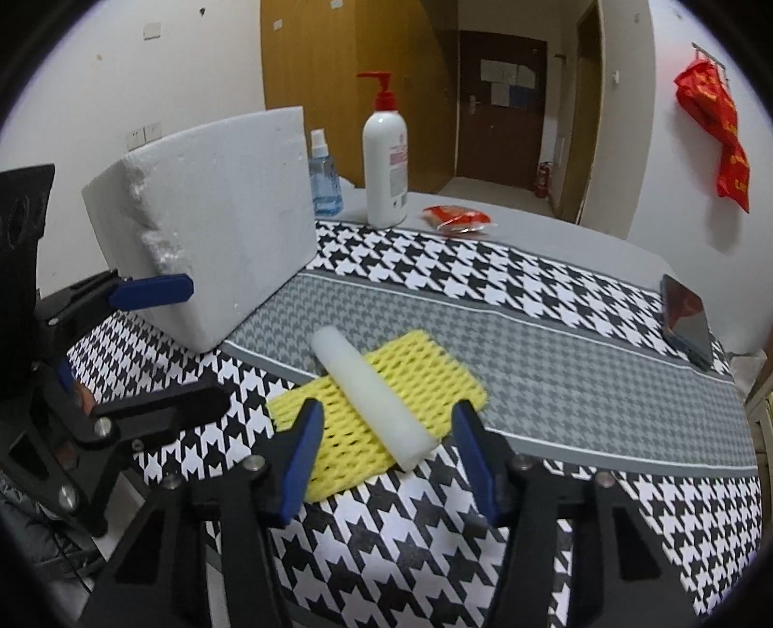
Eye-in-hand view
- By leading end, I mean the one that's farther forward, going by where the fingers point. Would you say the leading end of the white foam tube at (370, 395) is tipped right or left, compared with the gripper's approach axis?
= Left
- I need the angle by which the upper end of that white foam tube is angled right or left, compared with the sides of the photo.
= 39 degrees left
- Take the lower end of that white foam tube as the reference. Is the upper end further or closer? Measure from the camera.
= Further
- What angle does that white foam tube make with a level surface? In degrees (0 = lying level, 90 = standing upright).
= 1 degree
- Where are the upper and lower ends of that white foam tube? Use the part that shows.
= (318, 329) and (424, 459)
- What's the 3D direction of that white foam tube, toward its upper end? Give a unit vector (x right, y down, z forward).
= [-0.57, -0.51, 0.65]
